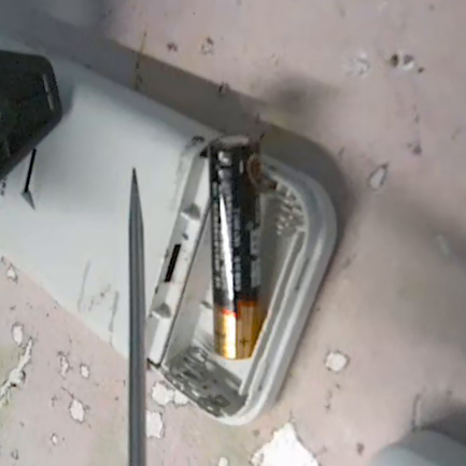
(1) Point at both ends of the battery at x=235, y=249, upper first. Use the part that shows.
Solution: x=232, y=136 and x=238, y=360
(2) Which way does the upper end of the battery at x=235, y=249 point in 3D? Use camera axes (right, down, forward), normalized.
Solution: x=-0.03, y=-0.99, z=-0.10
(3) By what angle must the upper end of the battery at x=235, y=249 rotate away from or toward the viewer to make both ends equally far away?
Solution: Turn it 7° away from the viewer.
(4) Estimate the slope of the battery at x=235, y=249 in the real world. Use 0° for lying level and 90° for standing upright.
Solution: 5°.
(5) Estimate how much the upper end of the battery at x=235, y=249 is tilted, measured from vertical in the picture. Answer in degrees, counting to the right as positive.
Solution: -1
